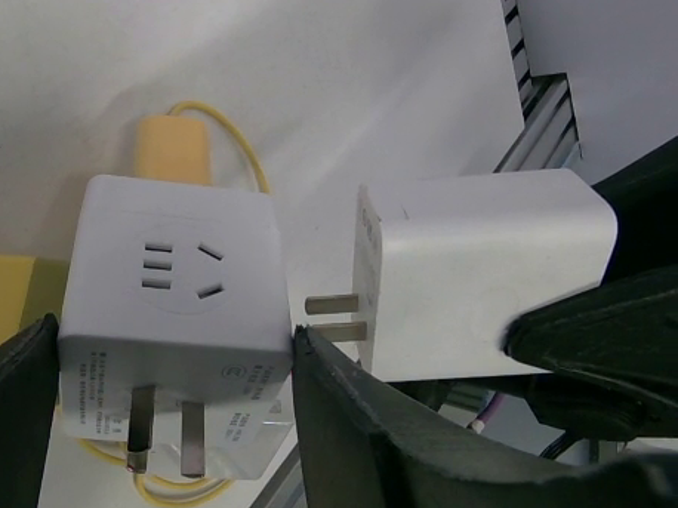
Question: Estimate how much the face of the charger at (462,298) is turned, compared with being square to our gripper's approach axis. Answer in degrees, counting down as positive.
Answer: -16

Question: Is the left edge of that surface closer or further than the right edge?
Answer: closer

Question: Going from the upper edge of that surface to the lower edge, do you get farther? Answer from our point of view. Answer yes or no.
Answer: yes

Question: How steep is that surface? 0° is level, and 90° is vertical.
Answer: 49 degrees

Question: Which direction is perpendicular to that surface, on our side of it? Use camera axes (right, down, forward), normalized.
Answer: (0.16, 0.55, -0.82)

